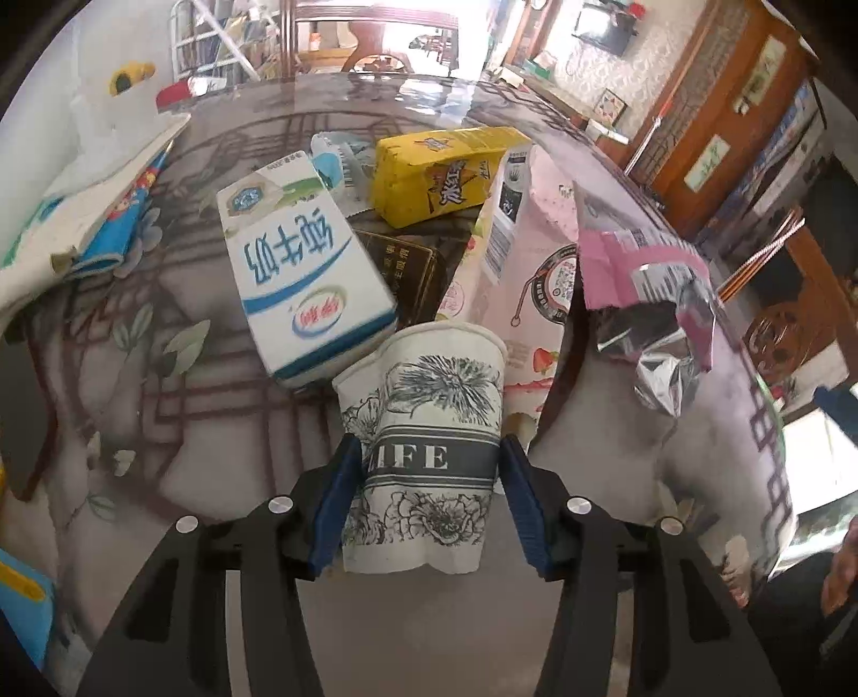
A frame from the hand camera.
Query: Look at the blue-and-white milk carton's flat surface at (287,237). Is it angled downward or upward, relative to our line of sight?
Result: upward
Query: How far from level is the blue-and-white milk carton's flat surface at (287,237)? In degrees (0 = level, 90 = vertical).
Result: 14°
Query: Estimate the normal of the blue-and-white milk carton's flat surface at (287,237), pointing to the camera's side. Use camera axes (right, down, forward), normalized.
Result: x=0.00, y=-0.34, z=-0.94
